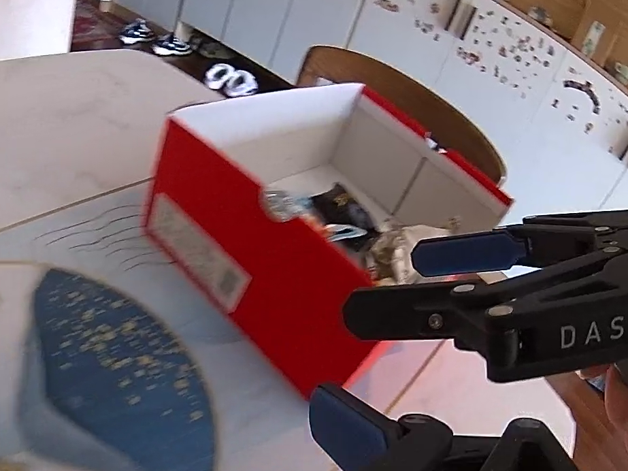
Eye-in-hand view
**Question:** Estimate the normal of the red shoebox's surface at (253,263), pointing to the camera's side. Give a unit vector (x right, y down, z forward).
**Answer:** x=-0.56, y=0.28, z=-0.78

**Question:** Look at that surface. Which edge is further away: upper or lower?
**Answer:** lower

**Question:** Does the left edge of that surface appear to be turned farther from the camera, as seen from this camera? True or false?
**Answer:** true

